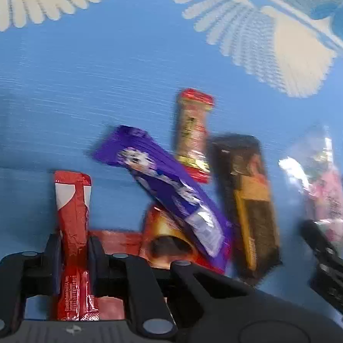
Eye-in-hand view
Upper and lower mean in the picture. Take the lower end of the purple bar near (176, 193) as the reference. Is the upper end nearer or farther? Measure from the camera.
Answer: nearer
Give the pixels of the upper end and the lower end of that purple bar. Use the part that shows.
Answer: (114, 126) and (234, 262)
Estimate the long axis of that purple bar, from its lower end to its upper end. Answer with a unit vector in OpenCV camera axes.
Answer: x=-0.67, y=-0.73, z=-0.15
